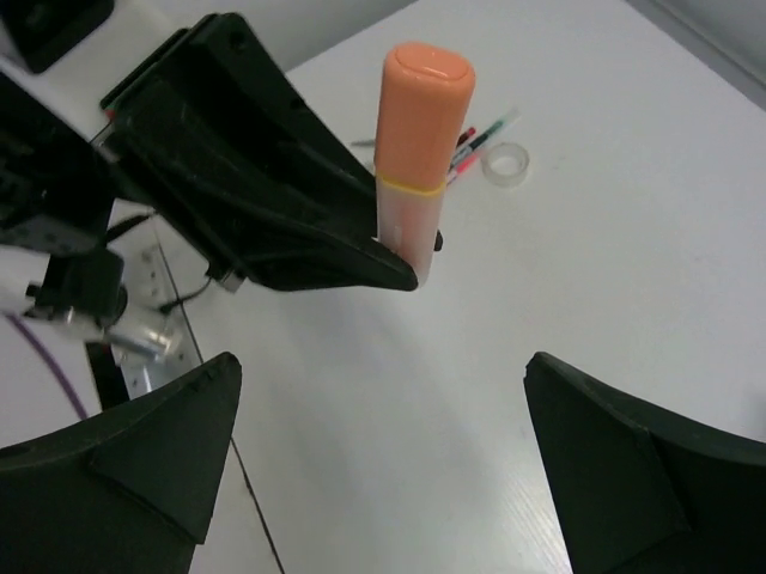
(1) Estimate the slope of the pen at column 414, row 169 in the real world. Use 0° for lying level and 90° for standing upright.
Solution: 80°
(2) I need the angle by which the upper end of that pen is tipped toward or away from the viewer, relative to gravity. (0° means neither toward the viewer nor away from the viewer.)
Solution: away from the viewer by 3°
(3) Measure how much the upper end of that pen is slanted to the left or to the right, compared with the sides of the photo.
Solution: to the right by 3°
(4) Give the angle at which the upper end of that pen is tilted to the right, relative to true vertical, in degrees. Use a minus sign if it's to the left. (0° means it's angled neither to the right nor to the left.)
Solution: 9
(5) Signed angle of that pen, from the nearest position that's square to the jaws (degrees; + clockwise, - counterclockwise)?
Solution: 0
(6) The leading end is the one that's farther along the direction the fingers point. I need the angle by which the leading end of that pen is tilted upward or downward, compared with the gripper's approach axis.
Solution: downward by 74°
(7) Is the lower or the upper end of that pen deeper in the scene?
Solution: the lower end
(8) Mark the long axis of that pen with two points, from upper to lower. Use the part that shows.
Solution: column 421, row 43 and column 407, row 282
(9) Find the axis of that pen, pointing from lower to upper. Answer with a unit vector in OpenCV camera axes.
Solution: x=-0.02, y=-0.45, z=-0.89
